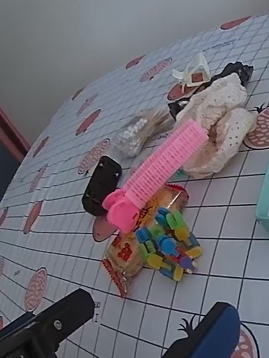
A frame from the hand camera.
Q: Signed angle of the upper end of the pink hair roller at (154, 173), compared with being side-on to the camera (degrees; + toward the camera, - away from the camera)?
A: 2
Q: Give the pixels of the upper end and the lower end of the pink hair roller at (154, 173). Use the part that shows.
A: (201, 126) and (110, 223)
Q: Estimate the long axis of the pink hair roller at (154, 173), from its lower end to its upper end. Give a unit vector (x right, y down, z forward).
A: [0.70, -0.71, -0.09]
